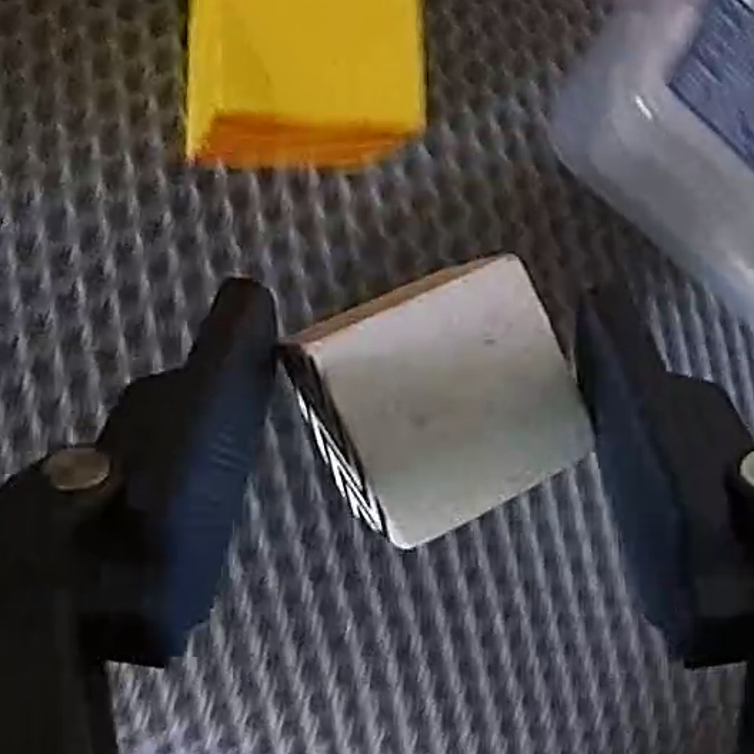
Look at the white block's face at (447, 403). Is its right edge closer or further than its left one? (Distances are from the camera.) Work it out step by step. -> Normal (right, down, forward): (0.07, 0.02, -1.00)
Result: Further.
